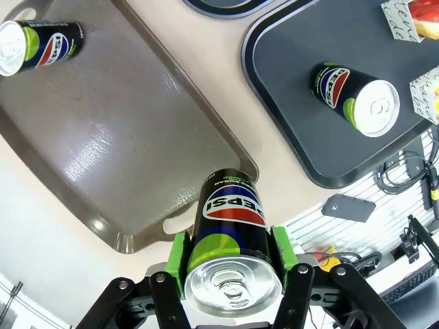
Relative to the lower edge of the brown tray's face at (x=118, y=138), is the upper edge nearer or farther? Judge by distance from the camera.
Nearer.

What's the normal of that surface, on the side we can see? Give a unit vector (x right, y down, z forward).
x=0.00, y=0.49, z=-0.87

